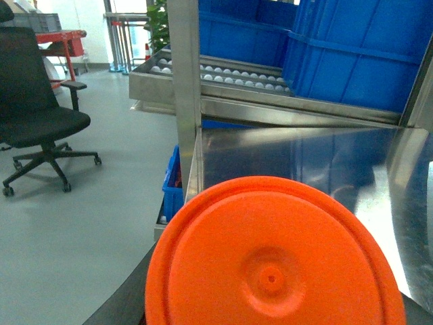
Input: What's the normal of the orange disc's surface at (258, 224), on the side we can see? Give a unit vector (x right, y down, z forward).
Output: [-0.05, -0.12, -0.99]
